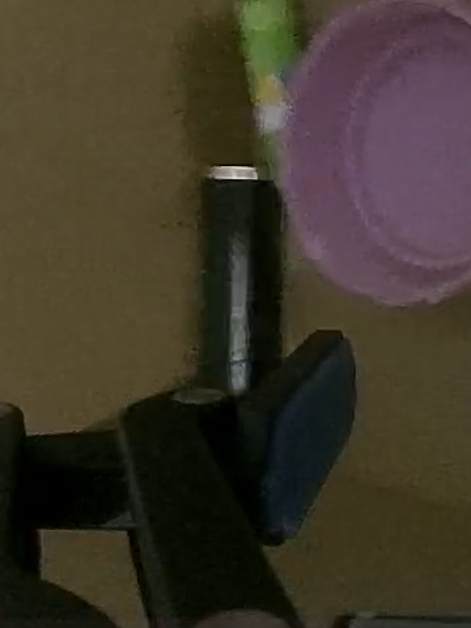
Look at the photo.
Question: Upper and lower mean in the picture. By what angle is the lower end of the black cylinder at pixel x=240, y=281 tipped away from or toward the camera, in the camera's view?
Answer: 7° away

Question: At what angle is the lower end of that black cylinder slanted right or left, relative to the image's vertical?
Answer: 3° left

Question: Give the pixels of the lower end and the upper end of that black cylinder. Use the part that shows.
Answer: x=235, y=396 and x=248, y=166

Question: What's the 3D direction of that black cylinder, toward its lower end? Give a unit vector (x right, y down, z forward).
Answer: [-0.06, 0.99, 0.15]

